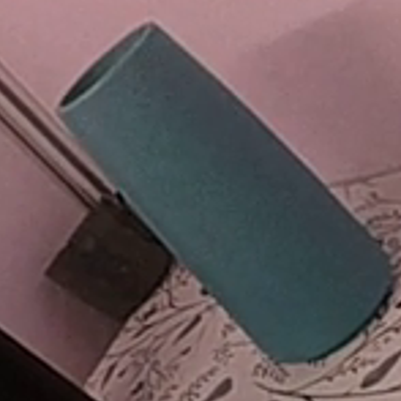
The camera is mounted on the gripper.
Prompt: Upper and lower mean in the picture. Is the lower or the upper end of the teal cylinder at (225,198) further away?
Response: The lower end

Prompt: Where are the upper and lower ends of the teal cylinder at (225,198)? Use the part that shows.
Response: (102,56) and (348,340)

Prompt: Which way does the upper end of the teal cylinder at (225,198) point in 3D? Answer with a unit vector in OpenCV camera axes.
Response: (-0.64, -0.72, -0.27)

